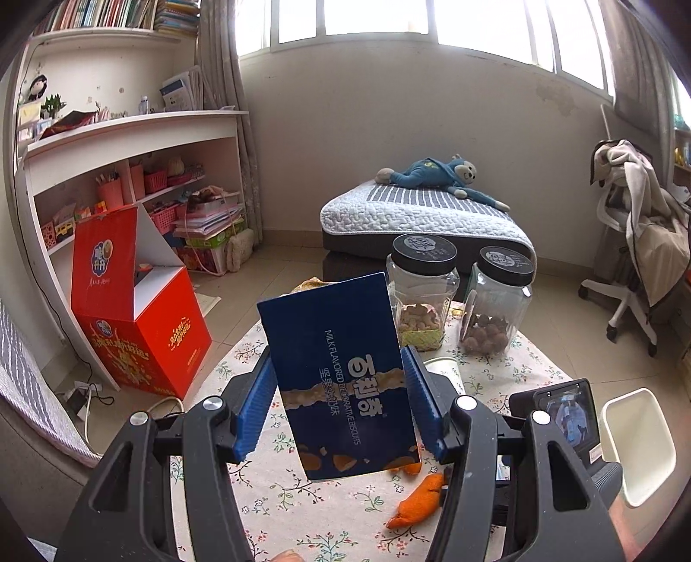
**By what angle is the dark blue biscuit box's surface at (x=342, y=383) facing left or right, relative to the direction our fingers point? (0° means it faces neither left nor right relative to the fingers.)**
left by 6°

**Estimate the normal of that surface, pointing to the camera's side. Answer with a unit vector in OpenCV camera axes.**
[-0.06, -0.08, -0.99]

